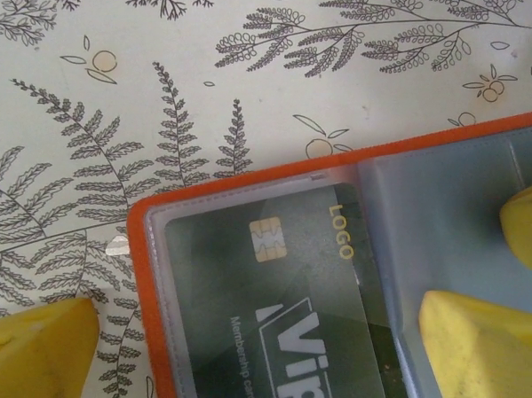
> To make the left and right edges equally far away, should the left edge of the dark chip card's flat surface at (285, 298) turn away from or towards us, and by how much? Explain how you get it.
Normal (right, down, forward): x=0.06, y=-0.06, z=-1.00
Result: Turn it away from us by 7 degrees
